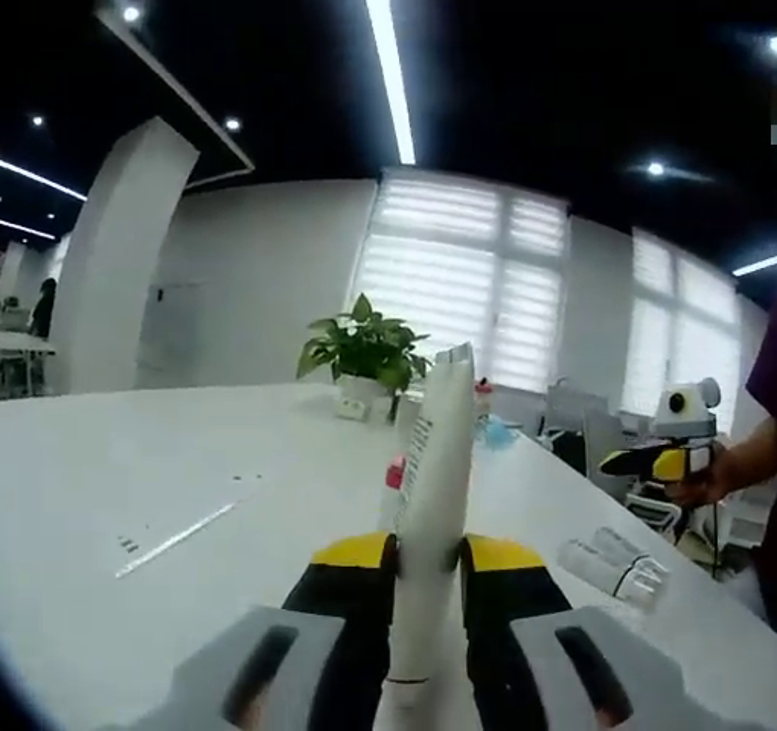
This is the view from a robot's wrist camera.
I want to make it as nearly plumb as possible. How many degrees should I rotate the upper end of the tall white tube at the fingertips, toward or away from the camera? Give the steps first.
Ends: upper 457,345; lower 402,704
Axis, lower to upper (right, down, forward): x=0.14, y=-0.98, z=0.13
Up: x=0.17, y=-0.99, z=-0.01
Result: turn it 7° toward the camera
